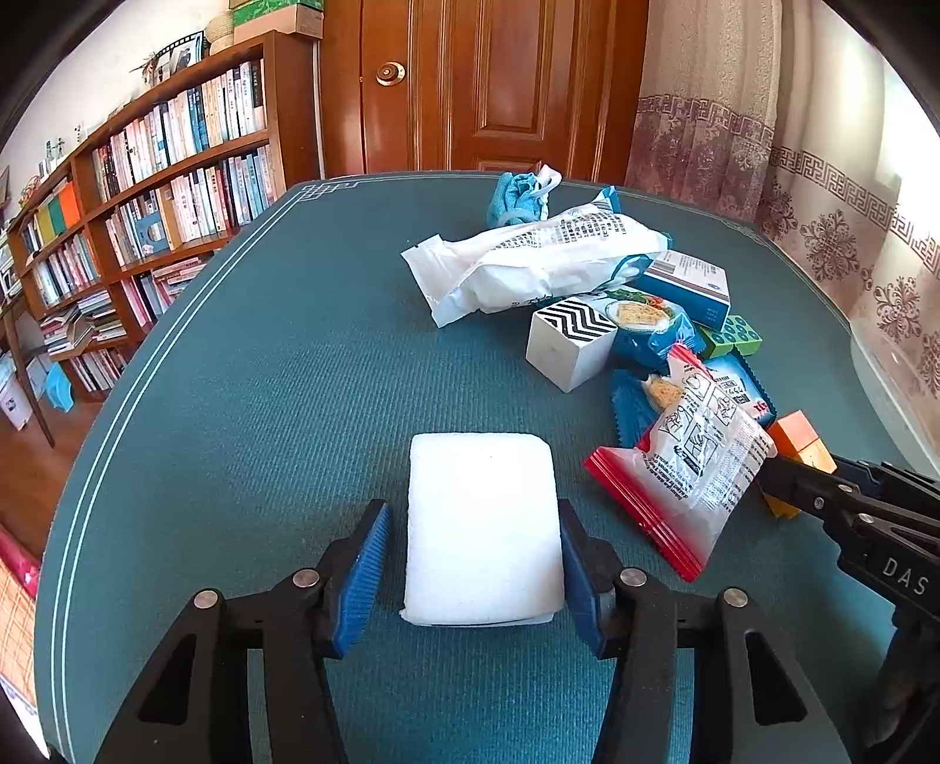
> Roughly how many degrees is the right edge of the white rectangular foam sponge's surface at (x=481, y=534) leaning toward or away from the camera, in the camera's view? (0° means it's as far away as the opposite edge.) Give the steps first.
Normal (right, down, forward): [0.02, -0.59, -0.80]
Result: Away by 3°
